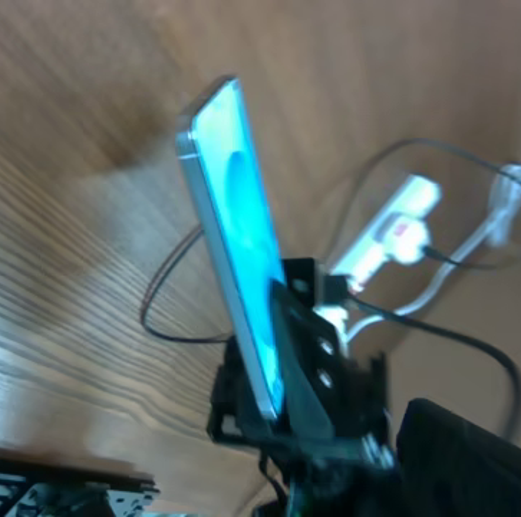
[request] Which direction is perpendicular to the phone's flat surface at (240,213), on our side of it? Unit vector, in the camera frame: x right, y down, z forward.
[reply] (0.95, -0.02, -0.30)
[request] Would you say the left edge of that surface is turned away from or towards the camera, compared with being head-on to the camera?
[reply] Towards
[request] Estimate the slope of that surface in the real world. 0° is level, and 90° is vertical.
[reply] 39°
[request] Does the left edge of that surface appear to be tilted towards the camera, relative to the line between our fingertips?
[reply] Yes
